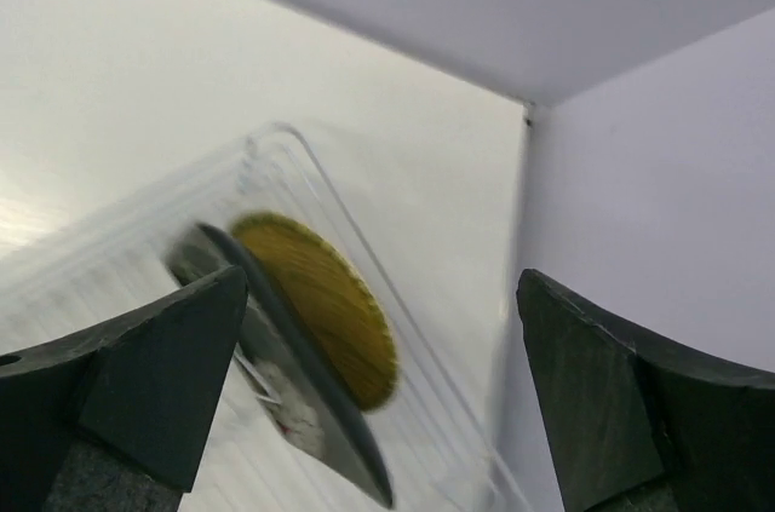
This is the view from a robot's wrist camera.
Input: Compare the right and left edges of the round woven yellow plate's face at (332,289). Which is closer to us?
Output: right
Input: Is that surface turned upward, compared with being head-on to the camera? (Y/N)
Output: N
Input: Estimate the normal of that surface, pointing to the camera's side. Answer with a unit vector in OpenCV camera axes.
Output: (-0.60, 0.45, -0.66)
